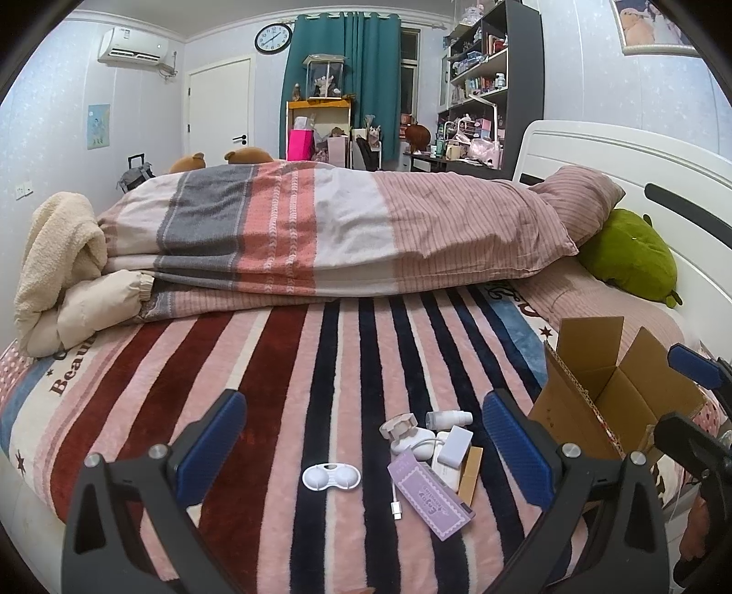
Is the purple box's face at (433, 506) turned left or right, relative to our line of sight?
Left
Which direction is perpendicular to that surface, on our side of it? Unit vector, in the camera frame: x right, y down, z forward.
x=-0.57, y=-0.44, z=-0.69
